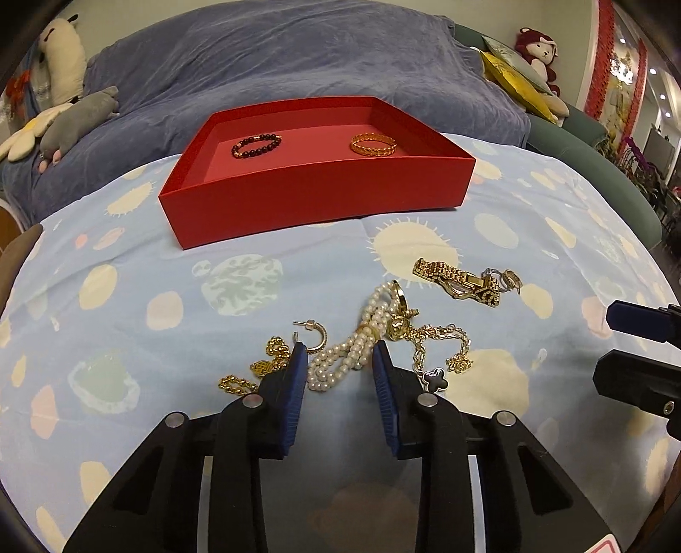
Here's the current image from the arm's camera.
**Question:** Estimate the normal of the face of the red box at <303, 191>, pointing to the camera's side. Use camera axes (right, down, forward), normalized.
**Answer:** [0.26, 0.74, -0.62]

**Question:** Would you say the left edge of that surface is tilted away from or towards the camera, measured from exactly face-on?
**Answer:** Towards the camera

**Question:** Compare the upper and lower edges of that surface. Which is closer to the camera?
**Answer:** The upper edge

